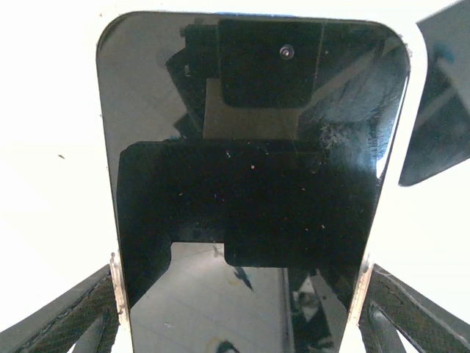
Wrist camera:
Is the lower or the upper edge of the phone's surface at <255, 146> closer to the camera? Upper
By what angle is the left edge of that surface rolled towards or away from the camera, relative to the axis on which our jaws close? 4 degrees away
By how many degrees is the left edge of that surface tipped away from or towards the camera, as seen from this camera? 1 degree away
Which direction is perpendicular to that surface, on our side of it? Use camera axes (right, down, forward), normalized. (-0.08, 0.35, -0.93)
